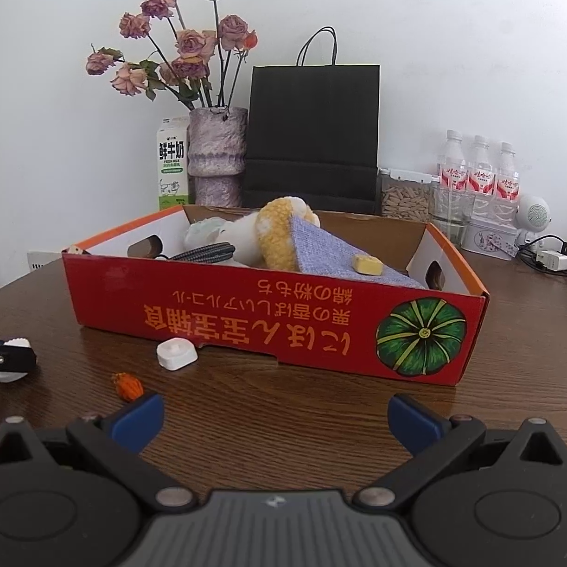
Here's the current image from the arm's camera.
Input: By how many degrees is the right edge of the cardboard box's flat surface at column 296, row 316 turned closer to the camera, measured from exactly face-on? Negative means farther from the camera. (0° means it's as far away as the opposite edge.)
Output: 13
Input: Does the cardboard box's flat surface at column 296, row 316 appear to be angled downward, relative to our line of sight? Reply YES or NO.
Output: YES
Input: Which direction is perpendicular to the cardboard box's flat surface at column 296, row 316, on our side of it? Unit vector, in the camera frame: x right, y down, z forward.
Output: x=-0.22, y=0.41, z=-0.88
